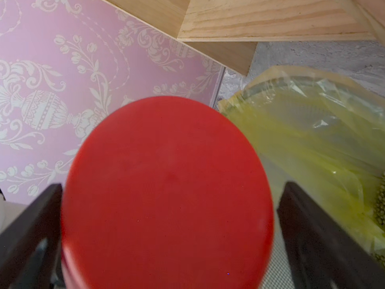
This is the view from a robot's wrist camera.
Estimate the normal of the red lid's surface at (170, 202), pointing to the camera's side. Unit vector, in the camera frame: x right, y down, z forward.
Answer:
(0.15, -0.37, -0.92)
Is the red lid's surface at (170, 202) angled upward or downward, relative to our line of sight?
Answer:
Up.
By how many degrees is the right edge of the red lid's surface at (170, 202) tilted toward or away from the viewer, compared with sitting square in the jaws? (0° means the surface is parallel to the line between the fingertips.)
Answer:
Away by 4 deg.
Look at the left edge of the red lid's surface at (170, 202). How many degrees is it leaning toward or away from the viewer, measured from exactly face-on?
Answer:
Toward by 5 deg.
